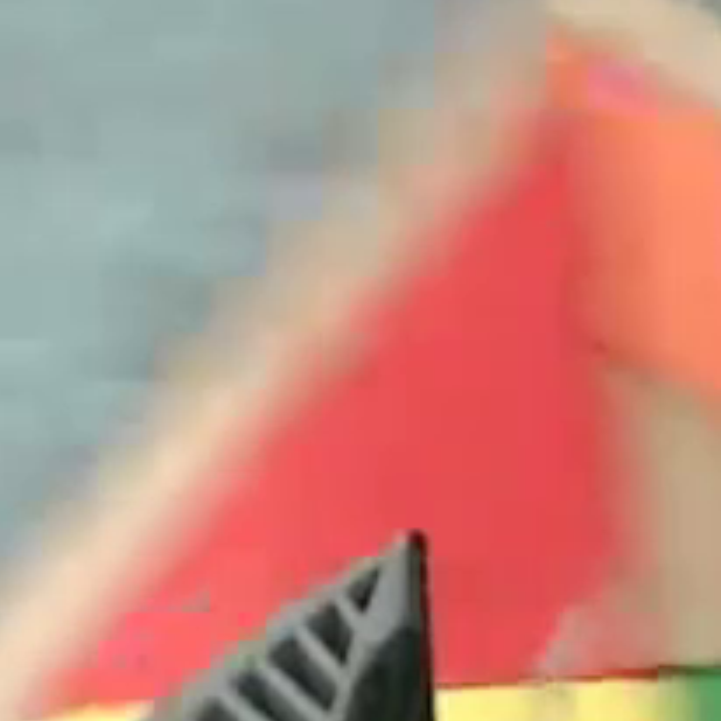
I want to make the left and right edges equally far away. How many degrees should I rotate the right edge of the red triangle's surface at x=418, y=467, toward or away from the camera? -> Turn it 13° away from the camera.
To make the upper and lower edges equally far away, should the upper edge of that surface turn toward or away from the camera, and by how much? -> Turn it 6° toward the camera.
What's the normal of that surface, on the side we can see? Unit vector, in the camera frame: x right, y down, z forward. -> [-0.25, -0.17, -0.95]
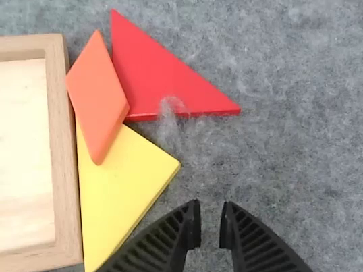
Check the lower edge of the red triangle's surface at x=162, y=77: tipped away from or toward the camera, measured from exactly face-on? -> Toward the camera.
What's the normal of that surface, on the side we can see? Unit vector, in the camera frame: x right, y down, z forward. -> [0.01, -0.37, -0.93]
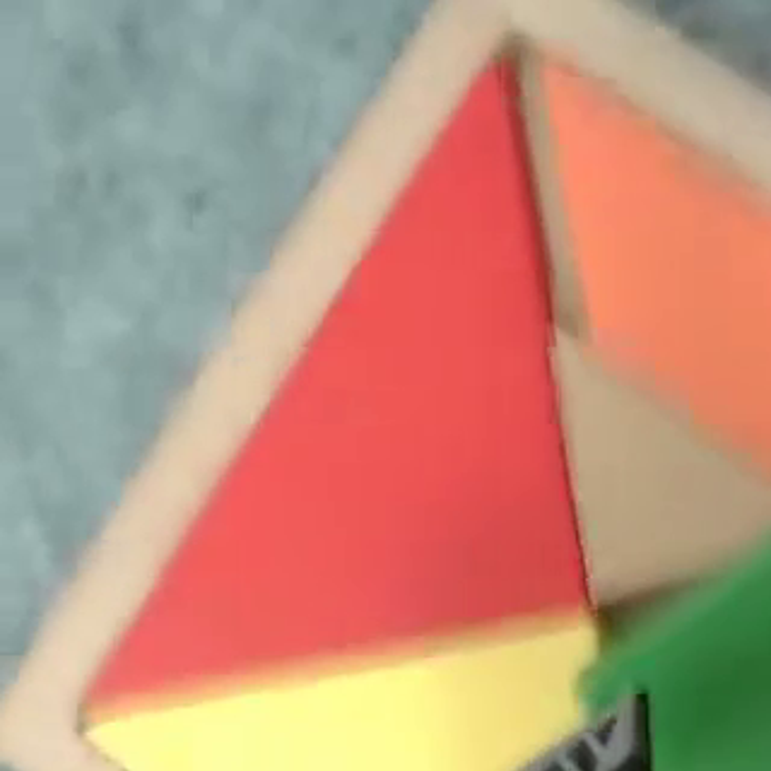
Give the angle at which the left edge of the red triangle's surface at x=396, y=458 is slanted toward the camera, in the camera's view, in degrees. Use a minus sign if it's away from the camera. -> -26
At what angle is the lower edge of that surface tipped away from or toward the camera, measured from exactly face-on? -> 6° toward the camera.
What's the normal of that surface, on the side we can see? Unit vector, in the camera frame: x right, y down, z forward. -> [-0.44, -0.15, -0.88]
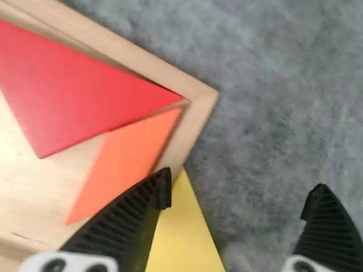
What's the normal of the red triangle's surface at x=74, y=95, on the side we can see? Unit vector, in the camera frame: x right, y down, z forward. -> [0.13, 0.13, -0.98]
